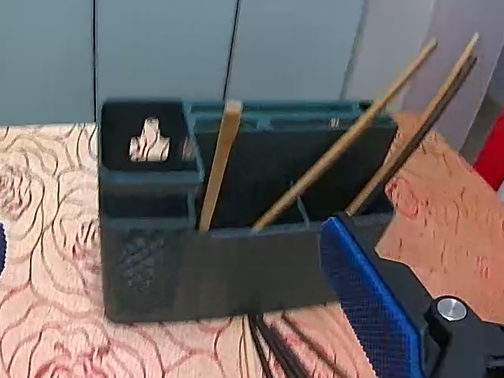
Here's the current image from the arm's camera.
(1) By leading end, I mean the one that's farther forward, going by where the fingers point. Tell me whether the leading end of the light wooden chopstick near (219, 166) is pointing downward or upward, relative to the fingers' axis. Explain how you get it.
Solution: Ends: lower (202, 231); upper (235, 100)
Axis, upper to lower (right, down, forward): (-0.22, 0.61, 0.77)
Fingers: (-0.21, -0.44, 0.87)
Result: Down
